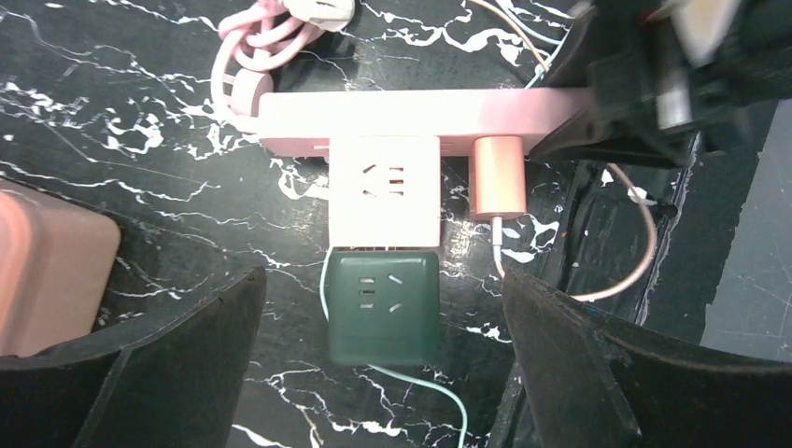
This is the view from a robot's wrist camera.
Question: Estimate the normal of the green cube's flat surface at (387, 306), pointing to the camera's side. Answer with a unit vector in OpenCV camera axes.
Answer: (-0.03, 0.00, -1.00)

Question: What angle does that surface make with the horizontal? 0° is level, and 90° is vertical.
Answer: 6°

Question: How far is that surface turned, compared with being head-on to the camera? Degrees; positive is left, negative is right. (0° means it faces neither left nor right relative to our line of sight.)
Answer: 3

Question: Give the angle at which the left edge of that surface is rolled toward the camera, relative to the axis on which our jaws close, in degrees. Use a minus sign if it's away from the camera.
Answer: -3

